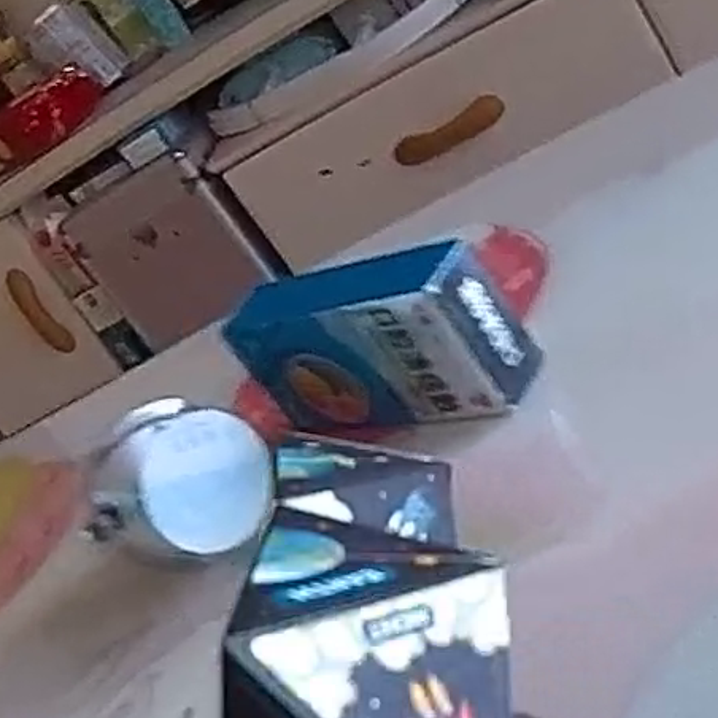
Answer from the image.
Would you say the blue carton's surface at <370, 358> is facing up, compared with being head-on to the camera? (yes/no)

no

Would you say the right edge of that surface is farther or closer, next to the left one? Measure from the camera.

closer

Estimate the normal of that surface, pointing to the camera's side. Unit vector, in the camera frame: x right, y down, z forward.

(-0.49, 0.65, -0.58)

